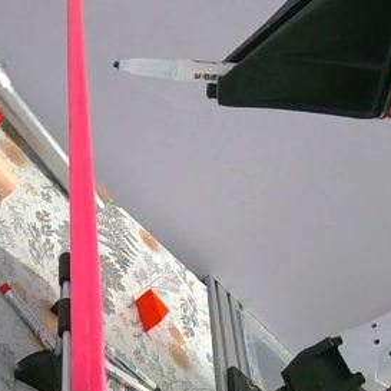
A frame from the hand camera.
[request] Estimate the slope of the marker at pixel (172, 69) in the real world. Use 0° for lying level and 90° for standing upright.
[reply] 38°.
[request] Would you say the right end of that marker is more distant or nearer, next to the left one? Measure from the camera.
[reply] More distant.
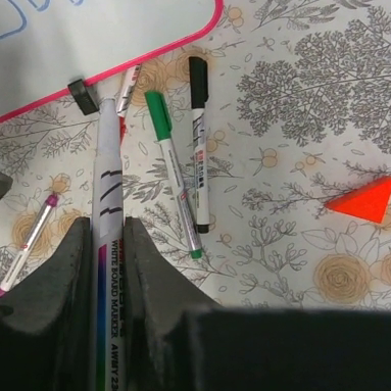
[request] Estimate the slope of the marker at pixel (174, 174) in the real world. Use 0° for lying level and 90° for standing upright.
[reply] 1°.
